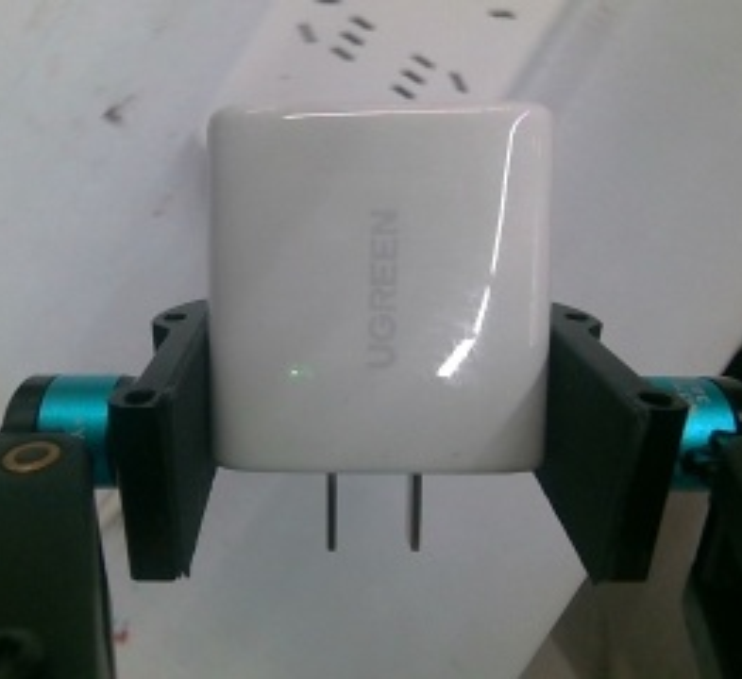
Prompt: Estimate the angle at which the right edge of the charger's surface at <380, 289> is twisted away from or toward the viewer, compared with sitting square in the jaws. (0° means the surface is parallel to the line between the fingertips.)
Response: 2 deg toward the viewer

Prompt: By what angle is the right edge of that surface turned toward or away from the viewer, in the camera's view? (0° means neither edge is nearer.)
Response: 4 deg away from the viewer

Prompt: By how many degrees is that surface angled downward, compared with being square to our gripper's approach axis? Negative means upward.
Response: -12

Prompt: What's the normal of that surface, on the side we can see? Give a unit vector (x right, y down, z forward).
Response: (0.06, 0.09, -0.99)

